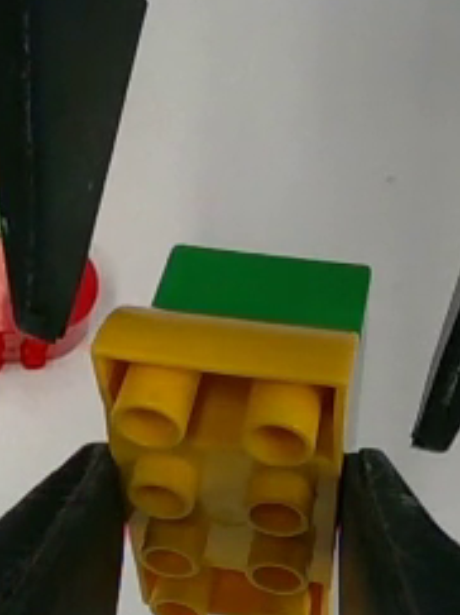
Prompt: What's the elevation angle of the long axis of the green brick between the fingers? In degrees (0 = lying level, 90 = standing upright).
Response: 19 deg

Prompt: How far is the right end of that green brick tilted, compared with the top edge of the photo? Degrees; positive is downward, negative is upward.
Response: 7

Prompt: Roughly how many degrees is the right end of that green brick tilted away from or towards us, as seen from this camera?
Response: towards us by 7 deg

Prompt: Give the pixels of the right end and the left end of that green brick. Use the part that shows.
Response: [366, 301] and [158, 274]

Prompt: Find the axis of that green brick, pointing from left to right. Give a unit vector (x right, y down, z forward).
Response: [0.98, 0.13, -0.16]

